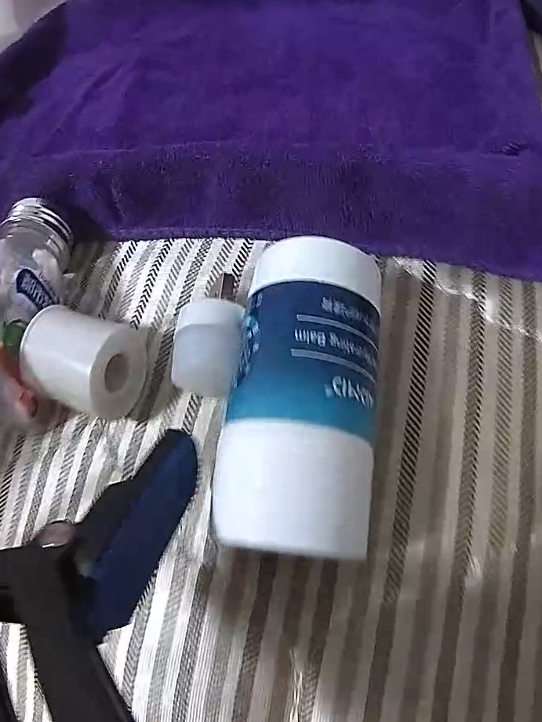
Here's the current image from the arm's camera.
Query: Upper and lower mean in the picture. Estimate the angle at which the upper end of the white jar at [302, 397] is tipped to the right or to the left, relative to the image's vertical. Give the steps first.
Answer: Ends: upper [320, 237]; lower [290, 557]
Result: To the right by 5 deg
